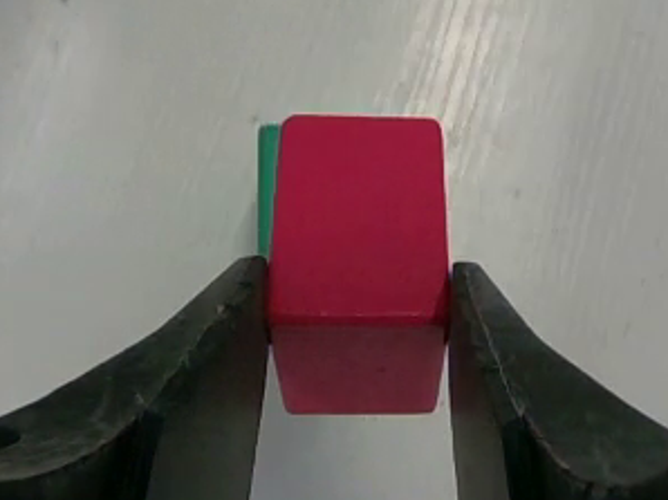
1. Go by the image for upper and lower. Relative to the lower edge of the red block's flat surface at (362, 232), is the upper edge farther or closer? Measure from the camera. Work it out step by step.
Normal (right, down, forward): [0.01, -0.48, -0.88]
Result: farther
